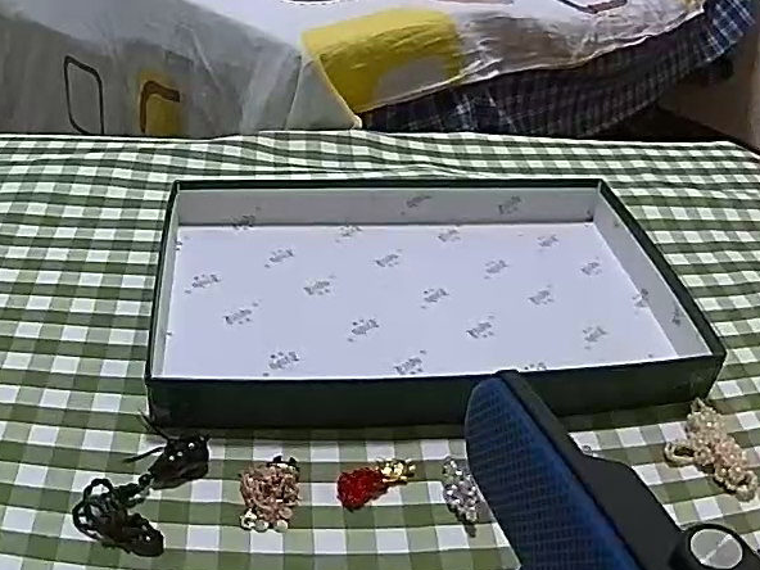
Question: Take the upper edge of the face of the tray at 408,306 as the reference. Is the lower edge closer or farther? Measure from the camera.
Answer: Closer

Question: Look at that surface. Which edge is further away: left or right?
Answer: Right

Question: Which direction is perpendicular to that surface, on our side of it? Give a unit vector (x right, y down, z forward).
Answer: (0.11, -0.81, -0.58)

